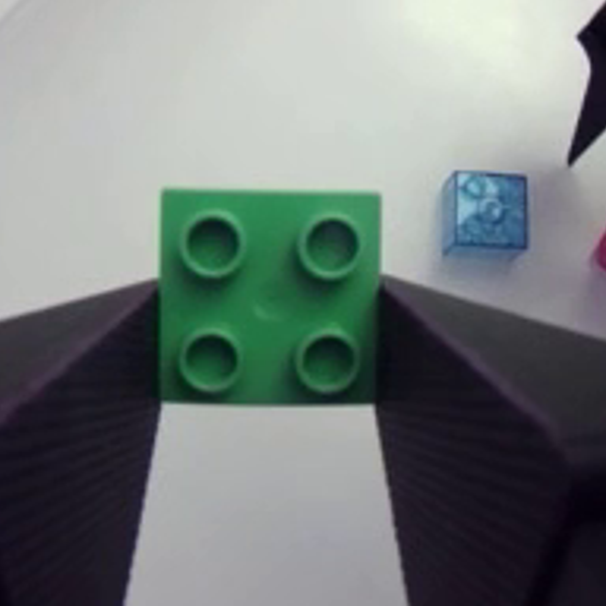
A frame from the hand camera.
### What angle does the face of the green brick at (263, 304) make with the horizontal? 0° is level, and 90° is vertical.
14°

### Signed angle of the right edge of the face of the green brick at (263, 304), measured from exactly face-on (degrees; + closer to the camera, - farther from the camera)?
-1

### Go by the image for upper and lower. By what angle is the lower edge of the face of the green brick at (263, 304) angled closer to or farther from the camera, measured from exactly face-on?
6° farther

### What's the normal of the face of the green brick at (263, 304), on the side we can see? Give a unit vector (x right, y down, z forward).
[0.06, 0.10, -0.99]

